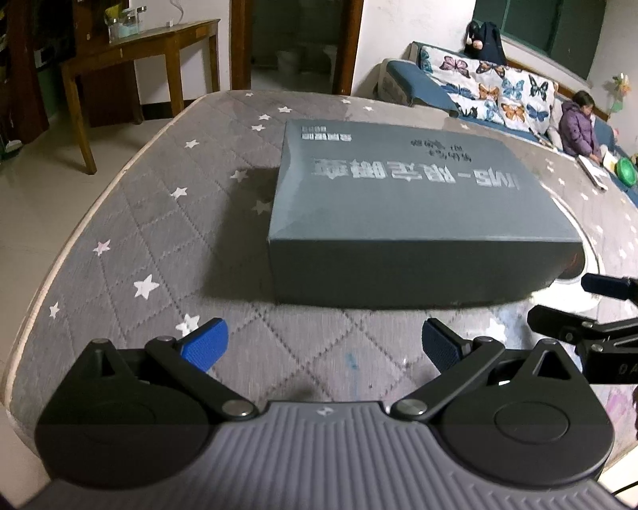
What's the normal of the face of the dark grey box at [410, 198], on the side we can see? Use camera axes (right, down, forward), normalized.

[0.03, -0.66, -0.75]

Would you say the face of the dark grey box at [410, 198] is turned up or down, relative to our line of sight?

Up.

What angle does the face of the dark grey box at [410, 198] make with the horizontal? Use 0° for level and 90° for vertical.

3 degrees.

